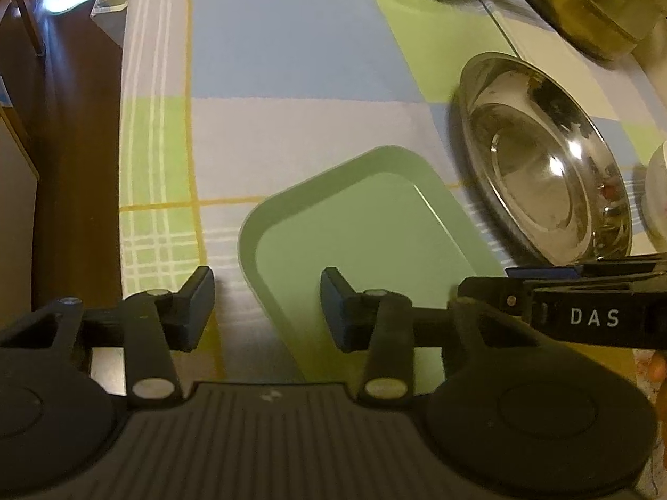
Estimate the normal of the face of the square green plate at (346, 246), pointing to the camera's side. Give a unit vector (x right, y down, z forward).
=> (0.30, -0.33, -0.89)
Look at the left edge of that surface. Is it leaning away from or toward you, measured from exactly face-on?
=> toward me
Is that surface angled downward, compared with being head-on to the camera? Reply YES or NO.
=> NO
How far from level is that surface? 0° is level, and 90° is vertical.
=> 1°
